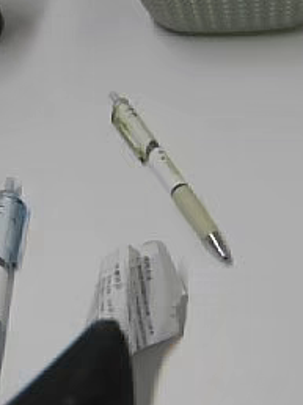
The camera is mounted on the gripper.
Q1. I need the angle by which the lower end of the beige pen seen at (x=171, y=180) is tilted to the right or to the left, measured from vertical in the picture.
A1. 37° right

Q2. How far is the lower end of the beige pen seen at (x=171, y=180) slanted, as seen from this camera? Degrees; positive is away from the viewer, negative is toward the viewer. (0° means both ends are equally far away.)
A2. -40

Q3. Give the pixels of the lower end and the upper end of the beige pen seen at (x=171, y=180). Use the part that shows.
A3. (x=231, y=261) and (x=107, y=95)

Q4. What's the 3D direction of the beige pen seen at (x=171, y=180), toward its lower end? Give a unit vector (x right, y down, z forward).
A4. (0.44, 0.64, -0.63)

